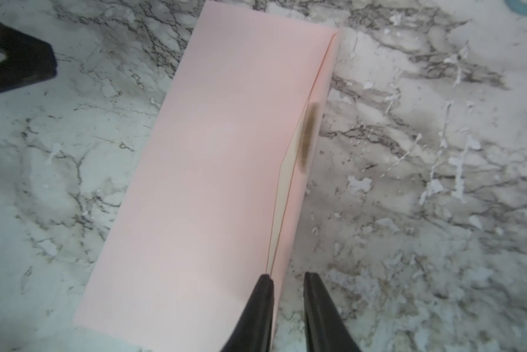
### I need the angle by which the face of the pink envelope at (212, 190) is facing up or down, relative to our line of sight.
9° up.

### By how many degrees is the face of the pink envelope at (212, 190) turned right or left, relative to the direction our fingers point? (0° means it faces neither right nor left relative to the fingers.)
1° left.

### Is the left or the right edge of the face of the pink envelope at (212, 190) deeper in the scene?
The left edge.

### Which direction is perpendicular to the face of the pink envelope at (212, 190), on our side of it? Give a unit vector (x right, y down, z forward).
(-0.11, -0.22, -0.97)

